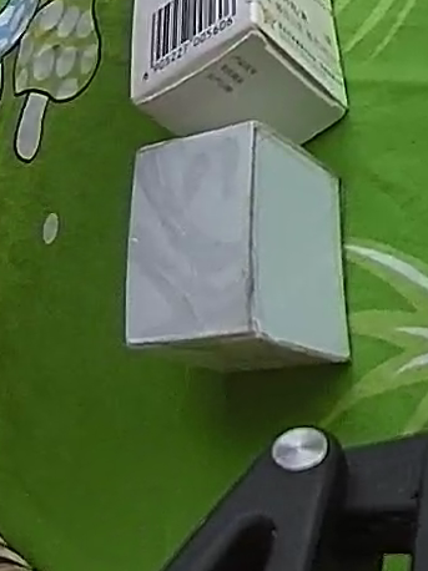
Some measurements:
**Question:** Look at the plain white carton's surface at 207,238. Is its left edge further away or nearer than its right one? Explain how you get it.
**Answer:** Normal (right, down, forward): (-0.67, -0.21, -0.71)
Result: Further away.

